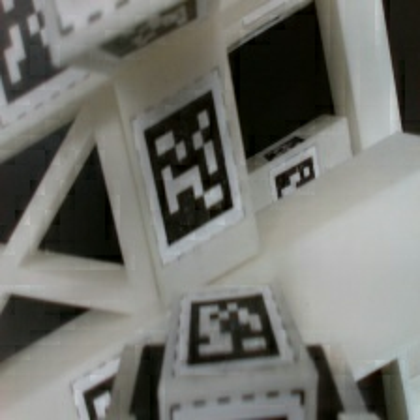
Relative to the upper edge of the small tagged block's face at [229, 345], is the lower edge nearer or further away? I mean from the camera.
Nearer
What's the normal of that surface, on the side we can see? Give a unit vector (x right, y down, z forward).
(-0.05, -0.98, -0.20)
